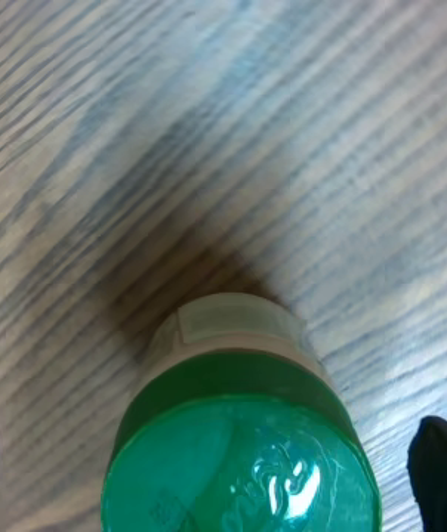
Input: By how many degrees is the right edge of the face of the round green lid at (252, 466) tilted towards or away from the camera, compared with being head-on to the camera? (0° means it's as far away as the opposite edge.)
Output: 0 degrees.
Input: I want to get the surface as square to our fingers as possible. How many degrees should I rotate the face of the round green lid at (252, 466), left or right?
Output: Turn it right by 6 degrees.
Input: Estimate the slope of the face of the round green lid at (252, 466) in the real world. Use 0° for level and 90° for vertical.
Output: 9 degrees.
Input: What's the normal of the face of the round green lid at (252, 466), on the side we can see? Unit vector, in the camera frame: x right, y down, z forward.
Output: (-0.04, 0.06, -1.00)
